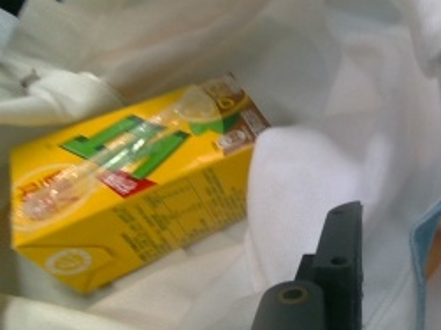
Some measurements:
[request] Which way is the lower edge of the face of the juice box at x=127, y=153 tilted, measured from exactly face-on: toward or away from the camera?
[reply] toward
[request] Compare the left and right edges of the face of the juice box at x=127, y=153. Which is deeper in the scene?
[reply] left
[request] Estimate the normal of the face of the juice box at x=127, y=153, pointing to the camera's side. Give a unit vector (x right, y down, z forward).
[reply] x=-0.32, y=-0.69, z=-0.65
